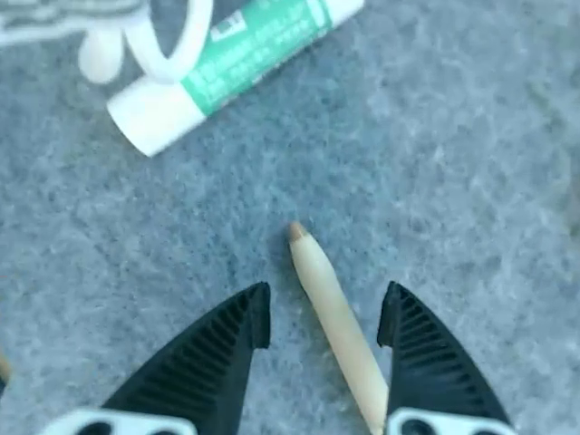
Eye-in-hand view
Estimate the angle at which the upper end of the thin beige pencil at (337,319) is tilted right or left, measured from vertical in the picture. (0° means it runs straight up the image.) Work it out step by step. Ends: upper (292,222); lower (388,431)
Result: Left by 25°.
